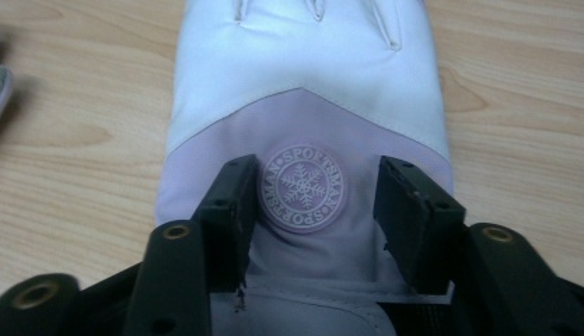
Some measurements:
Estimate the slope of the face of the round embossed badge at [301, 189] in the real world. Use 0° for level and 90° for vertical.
15 deg
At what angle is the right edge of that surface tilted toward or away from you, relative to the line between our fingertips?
6 deg toward
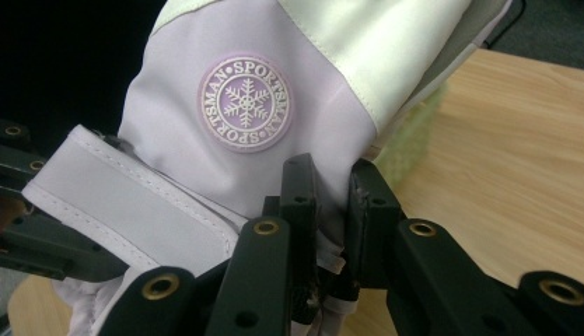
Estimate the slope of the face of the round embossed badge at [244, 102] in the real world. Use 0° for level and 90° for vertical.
44 deg
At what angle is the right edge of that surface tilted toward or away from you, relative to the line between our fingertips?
1 deg away
